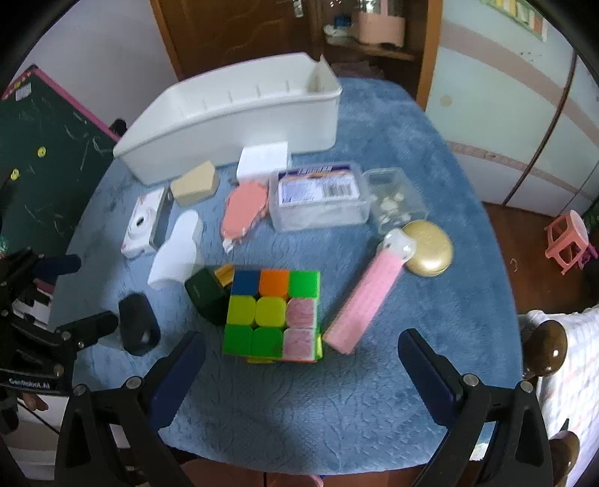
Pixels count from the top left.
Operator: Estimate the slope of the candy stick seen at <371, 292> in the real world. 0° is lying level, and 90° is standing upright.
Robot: 4°
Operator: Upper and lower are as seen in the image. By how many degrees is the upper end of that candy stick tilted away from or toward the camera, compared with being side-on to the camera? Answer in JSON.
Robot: {"direction": "away", "degrees": 20}
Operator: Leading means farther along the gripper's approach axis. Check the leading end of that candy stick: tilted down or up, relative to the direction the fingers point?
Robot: Up
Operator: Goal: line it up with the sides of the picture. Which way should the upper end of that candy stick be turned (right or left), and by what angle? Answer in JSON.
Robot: {"turn": "left", "degrees": 31}
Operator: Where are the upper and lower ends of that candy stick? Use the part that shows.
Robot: <405, 232> and <334, 349>
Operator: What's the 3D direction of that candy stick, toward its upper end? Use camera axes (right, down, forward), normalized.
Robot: [0.58, -0.75, 0.31]
